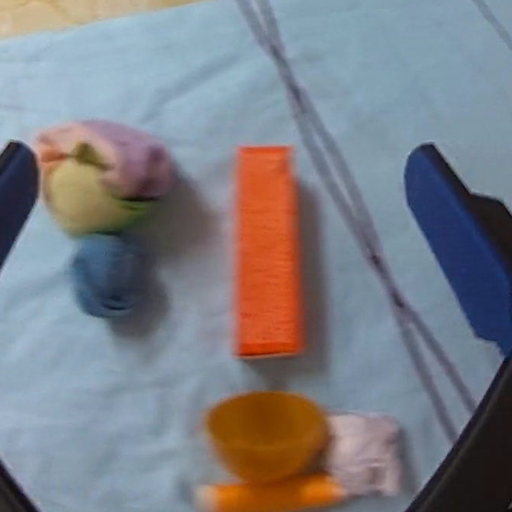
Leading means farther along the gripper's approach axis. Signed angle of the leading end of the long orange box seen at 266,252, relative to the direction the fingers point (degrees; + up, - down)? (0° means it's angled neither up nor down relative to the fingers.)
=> 33
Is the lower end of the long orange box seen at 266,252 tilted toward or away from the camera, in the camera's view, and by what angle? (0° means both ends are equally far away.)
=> 15° toward the camera
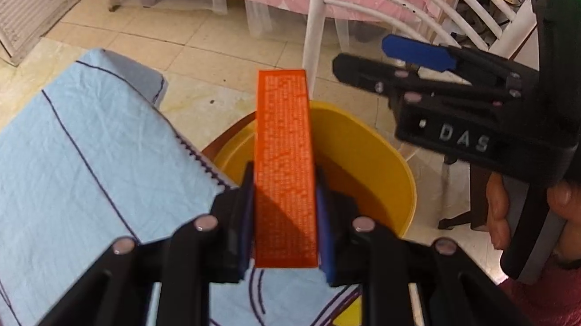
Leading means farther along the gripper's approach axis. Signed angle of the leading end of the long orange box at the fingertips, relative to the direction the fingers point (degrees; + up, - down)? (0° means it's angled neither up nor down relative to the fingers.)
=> 45
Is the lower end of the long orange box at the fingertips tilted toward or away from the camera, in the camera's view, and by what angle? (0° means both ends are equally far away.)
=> 20° toward the camera
